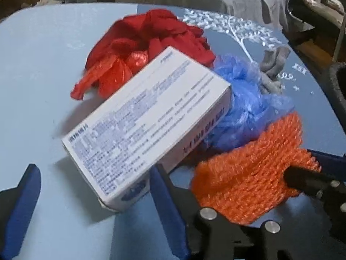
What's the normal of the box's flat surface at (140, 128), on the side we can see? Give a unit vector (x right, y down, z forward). (-0.13, -0.40, -0.91)
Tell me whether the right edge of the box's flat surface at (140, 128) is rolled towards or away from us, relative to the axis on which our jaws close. towards
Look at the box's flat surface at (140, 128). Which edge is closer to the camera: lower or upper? lower
